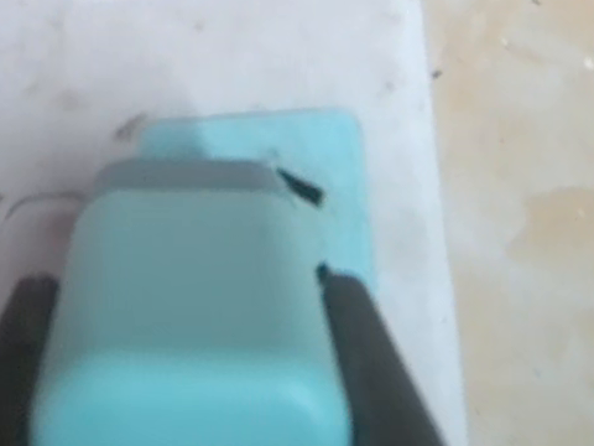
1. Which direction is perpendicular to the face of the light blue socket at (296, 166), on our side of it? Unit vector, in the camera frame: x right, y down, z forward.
[0.03, 0.30, -0.95]
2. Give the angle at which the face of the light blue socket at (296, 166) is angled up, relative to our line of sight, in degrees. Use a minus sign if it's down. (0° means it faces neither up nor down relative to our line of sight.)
-14
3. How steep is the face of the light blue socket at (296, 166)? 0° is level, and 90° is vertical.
1°
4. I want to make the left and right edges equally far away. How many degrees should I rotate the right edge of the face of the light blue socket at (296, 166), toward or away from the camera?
turn it toward the camera by 2°
